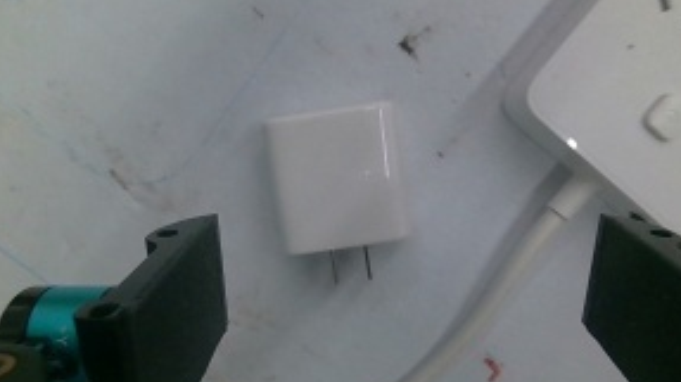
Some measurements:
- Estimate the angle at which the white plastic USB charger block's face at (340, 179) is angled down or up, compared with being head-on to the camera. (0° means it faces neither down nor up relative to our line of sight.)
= Down by 6°
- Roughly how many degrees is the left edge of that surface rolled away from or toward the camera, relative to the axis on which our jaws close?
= Away by 2°
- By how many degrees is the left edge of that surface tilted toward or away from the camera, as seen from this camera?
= Away by 4°
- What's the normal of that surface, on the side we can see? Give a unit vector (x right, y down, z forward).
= [-0.07, 0.13, -0.99]
